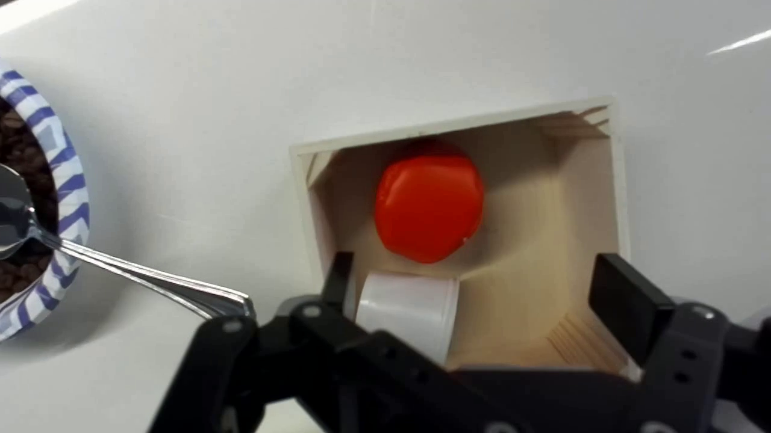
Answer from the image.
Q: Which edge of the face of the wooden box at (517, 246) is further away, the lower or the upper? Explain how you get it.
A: Normal (right, down, forward): x=-0.02, y=0.15, z=-0.99
Result: Lower
